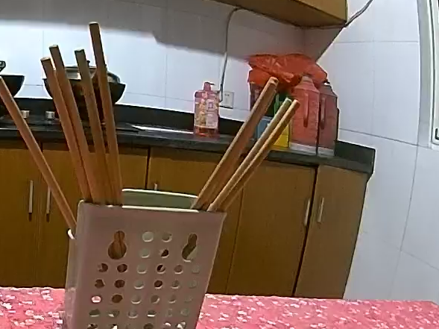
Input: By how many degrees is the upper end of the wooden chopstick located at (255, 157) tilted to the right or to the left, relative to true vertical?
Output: 29° to the right
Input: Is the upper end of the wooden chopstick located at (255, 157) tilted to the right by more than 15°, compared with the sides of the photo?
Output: Yes
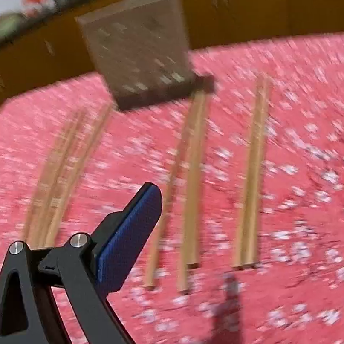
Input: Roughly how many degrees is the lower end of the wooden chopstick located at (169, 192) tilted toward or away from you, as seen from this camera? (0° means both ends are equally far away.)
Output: 38° toward me
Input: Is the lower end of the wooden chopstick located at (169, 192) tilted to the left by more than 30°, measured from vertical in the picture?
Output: No
